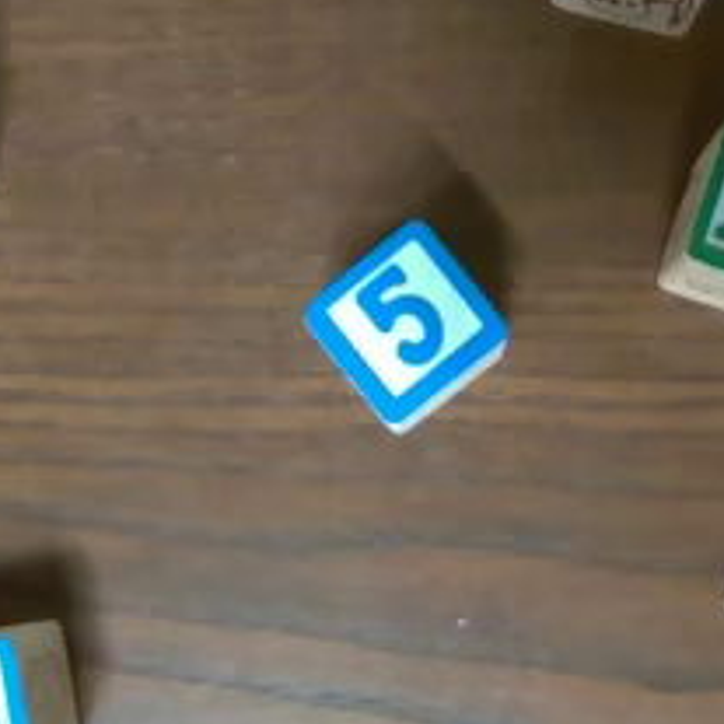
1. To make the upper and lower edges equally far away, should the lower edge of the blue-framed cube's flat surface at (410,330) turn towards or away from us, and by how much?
turn it away from us by 9 deg
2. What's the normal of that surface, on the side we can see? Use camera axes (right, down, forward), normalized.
(-0.07, -0.13, -0.99)
